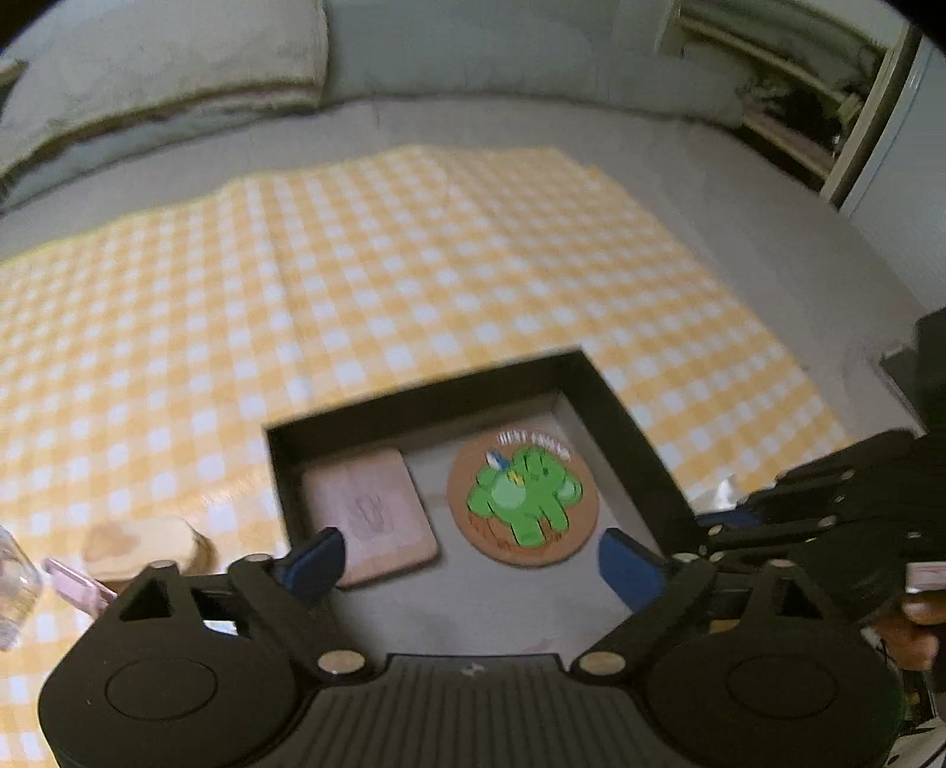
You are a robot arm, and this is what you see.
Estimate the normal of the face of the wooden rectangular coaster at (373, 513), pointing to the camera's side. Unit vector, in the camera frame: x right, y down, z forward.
x=0.17, y=-0.61, z=-0.77

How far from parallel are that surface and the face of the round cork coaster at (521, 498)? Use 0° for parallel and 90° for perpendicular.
3°.

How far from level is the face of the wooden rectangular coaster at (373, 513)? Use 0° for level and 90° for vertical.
2°.

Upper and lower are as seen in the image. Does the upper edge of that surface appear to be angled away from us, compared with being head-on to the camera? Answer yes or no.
Yes.

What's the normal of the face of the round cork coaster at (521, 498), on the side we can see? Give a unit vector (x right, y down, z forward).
x=0.13, y=-0.63, z=-0.76

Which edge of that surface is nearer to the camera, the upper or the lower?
Lower.

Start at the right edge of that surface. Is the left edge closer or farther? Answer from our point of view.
Closer.

